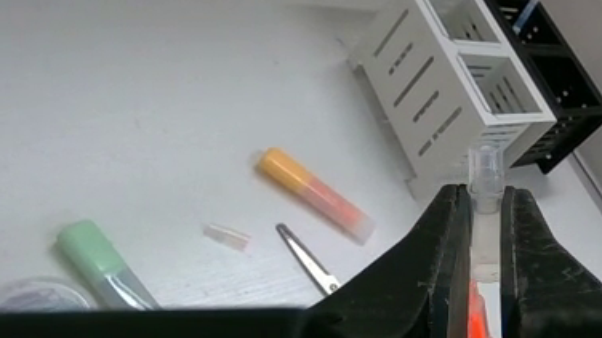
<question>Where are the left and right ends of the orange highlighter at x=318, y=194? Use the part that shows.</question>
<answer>x=264, y=153 and x=370, y=234</answer>
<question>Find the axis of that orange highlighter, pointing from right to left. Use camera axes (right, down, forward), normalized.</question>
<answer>(-0.78, -0.63, -0.02)</answer>
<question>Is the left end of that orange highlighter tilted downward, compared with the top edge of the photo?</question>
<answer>Nope</answer>
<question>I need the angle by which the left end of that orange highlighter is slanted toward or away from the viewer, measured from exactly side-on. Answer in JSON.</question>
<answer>{"direction": "toward", "degrees": 4}</answer>
